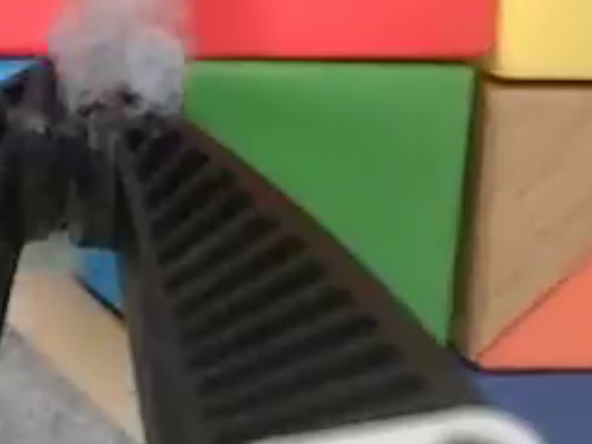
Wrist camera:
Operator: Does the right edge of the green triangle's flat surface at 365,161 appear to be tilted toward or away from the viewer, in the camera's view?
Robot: away
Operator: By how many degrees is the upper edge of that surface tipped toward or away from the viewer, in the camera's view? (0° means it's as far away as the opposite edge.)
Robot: toward by 23 deg
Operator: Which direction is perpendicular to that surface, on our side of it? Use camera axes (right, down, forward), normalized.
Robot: [0.18, 0.43, -0.88]
